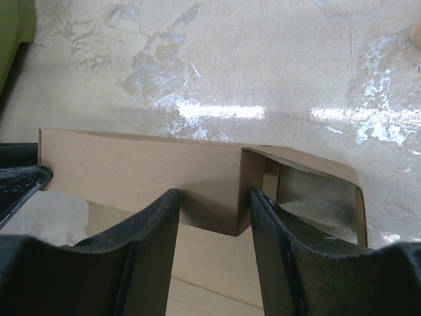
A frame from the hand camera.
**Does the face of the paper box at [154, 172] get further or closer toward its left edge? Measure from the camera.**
Further.

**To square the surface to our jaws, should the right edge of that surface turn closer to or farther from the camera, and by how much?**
Turn it 26° farther from the camera.

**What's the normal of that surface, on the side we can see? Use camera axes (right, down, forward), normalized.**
[-0.46, 0.04, -0.89]

